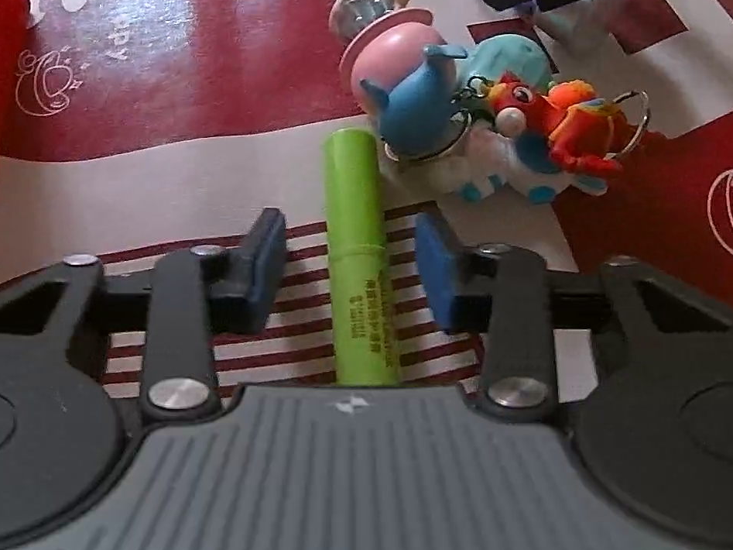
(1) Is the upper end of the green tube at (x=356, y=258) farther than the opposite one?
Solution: Yes
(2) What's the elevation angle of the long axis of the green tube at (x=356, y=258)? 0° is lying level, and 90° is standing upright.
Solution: 2 deg
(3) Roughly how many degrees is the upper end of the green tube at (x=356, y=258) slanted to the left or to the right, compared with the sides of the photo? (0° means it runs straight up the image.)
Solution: Left by 4 deg
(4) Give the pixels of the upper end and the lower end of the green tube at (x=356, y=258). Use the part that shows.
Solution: (x=347, y=127) and (x=366, y=387)
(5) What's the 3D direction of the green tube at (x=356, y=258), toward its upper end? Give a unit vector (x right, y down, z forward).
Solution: (-0.07, -0.93, 0.36)
